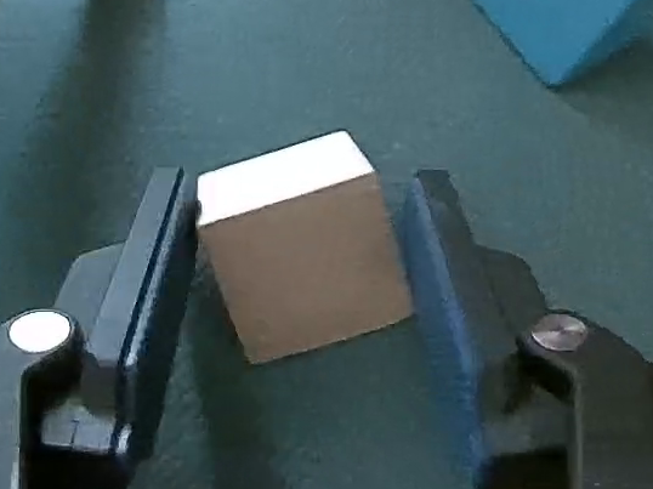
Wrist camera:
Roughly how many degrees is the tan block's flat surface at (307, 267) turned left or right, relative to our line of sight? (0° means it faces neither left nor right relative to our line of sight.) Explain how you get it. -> Normal (right, down, forward): [0.15, 0.37, -0.92]
Result: right by 8°
